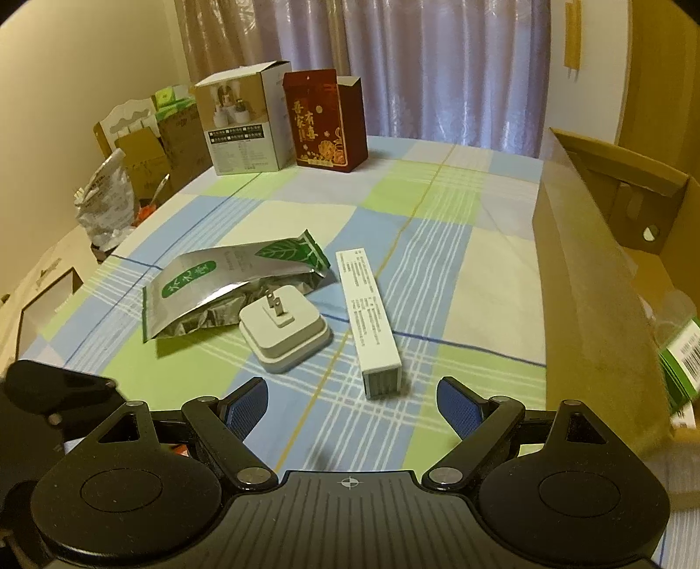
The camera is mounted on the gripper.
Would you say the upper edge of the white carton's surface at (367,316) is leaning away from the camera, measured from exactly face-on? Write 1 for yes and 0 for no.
1
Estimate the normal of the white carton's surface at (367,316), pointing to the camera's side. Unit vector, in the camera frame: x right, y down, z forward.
(-0.08, -0.72, -0.69)
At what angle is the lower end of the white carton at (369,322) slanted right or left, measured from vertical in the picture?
right by 14°
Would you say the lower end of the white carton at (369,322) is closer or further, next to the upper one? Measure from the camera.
closer
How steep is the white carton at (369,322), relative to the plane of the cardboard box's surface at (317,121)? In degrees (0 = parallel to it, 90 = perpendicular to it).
49°
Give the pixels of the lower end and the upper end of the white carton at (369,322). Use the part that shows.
(387,395) and (350,248)
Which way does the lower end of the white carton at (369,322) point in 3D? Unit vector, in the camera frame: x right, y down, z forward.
(0.16, 0.69, -0.71)
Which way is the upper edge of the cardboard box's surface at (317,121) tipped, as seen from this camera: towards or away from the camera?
towards
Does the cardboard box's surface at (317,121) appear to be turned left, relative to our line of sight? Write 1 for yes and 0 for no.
1
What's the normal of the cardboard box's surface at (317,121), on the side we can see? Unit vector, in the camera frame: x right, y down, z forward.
(-0.52, 0.62, -0.59)
